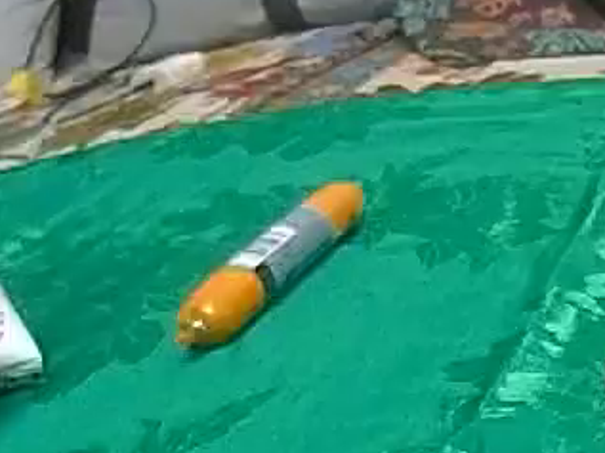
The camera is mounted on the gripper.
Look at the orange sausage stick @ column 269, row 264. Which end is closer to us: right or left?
the left end
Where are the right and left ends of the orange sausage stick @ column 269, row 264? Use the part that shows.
column 360, row 188 and column 181, row 344
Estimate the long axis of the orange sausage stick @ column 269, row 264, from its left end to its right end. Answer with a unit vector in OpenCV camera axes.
[0.47, -0.40, 0.79]
